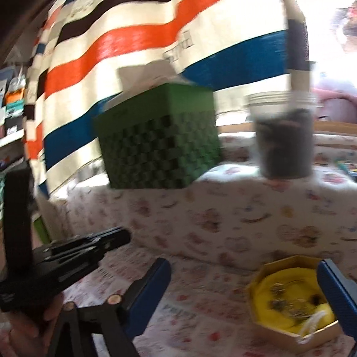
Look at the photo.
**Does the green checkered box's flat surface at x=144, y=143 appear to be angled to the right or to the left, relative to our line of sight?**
To the left

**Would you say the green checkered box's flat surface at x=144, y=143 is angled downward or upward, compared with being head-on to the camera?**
Downward

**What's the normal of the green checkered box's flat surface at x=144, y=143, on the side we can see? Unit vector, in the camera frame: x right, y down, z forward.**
[-0.54, 0.36, -0.76]

